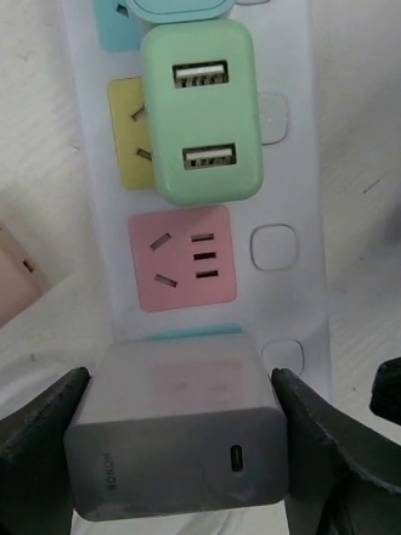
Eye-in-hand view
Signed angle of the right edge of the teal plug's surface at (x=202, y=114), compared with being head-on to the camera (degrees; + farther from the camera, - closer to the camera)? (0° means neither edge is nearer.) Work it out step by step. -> Normal (right, down, forward): [0.11, 0.18, -0.98]
Result: 7
